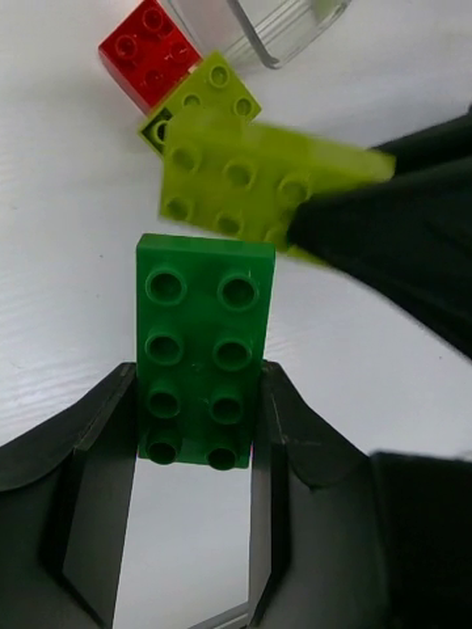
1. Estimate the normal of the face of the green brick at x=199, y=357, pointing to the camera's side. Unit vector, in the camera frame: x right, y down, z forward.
x=-0.04, y=0.44, z=-0.90
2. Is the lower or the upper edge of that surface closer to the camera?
the upper edge
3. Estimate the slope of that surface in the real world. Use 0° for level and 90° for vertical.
27°
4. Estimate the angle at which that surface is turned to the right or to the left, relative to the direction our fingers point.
to the left by 5°
